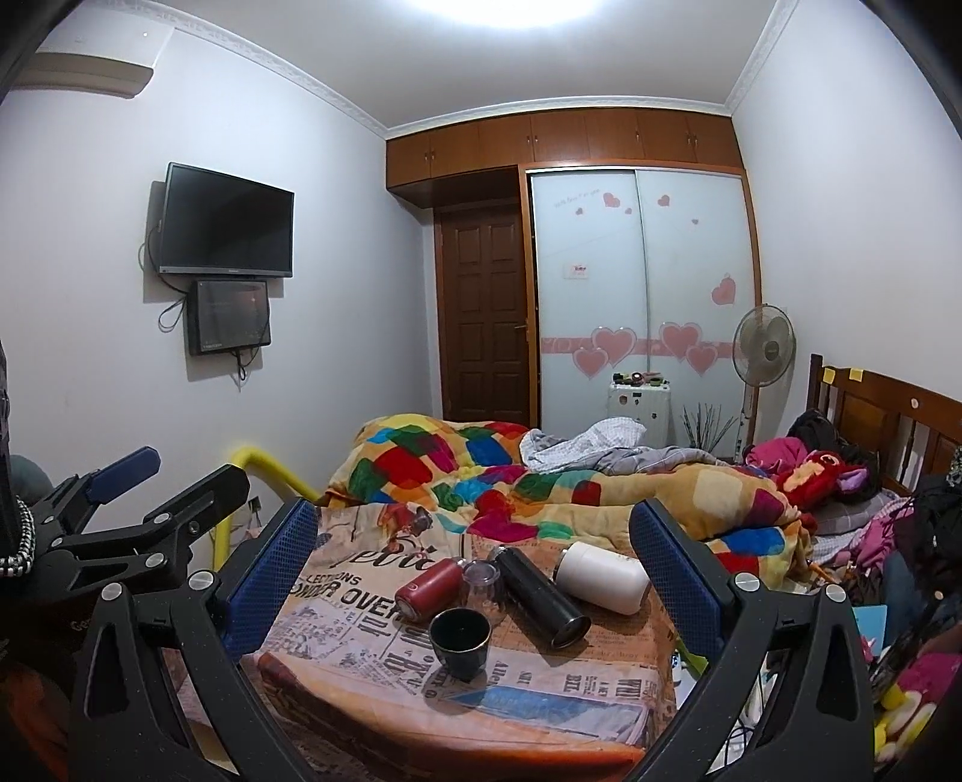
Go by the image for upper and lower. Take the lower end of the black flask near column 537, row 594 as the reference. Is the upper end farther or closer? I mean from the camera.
farther
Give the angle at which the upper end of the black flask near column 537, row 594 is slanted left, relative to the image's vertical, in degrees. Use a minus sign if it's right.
40
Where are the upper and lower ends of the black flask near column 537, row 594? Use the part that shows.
column 497, row 546 and column 577, row 642
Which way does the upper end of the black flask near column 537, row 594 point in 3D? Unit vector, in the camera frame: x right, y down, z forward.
x=-0.39, y=-0.21, z=0.89
